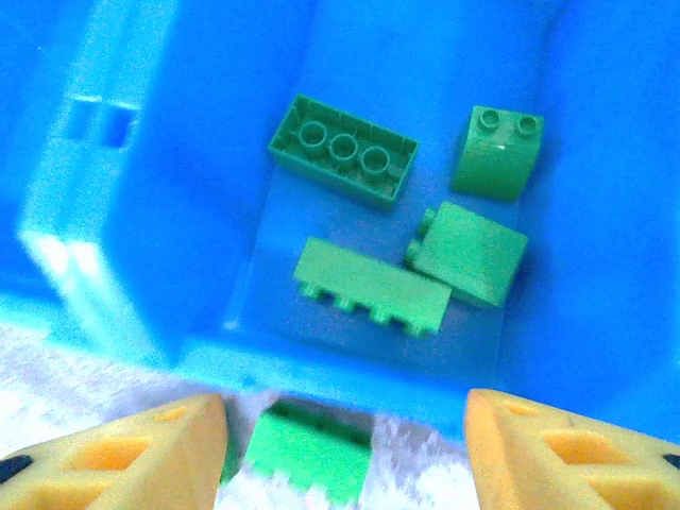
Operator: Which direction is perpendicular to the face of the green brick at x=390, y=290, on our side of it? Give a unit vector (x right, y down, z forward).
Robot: [-0.15, -0.15, -0.98]
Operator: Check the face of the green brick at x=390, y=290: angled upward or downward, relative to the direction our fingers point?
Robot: up
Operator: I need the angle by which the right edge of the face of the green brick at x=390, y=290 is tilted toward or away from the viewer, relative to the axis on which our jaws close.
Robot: 8 degrees toward
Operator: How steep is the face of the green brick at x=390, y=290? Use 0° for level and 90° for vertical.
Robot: 4 degrees
